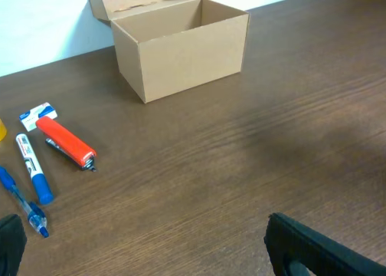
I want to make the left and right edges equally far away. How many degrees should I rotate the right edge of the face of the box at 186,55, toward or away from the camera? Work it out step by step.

Normal (right, down, forward): (0.50, 0.59, -0.64)
Result: Turn it toward the camera by 32 degrees

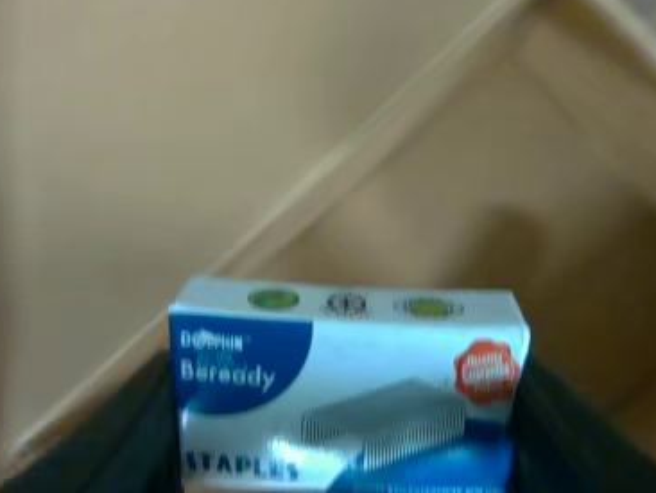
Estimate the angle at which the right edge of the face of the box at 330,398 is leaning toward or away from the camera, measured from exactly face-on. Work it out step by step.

Normal (right, down, forward): (-0.09, 0.31, -0.95)
Result: Toward by 5 degrees

